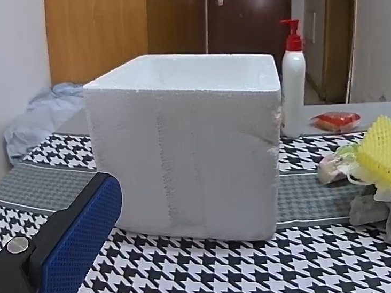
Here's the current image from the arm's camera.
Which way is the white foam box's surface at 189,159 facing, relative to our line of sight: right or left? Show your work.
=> Normal (right, down, forward): [-0.15, 0.43, -0.89]
Result: Left
